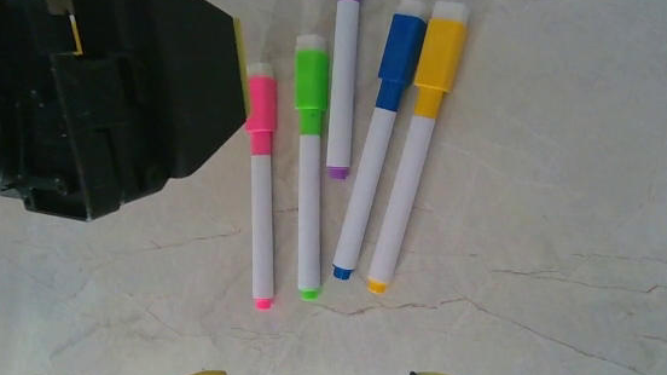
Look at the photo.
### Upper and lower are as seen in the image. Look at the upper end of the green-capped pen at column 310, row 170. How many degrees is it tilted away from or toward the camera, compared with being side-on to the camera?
toward by 8°

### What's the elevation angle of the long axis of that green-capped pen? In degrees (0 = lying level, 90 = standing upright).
6°

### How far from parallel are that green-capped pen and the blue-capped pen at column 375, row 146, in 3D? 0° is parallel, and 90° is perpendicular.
13°

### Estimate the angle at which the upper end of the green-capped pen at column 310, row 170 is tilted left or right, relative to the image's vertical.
right by 1°

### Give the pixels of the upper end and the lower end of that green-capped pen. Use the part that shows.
column 312, row 35 and column 308, row 299

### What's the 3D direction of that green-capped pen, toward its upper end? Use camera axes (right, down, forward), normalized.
x=0.03, y=-0.99, z=-0.16

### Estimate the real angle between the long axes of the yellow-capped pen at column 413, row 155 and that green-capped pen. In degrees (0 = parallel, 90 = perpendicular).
12°

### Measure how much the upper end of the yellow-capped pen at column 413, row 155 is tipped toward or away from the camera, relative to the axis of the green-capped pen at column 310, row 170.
0°

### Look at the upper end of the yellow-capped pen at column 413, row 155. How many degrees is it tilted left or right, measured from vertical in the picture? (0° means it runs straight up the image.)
right by 15°

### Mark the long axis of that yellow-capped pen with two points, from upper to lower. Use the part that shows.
column 455, row 2 and column 375, row 293

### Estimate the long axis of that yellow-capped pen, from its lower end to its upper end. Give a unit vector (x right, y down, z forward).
x=0.23, y=-0.95, z=-0.19

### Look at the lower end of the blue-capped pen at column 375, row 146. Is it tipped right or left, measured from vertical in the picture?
left

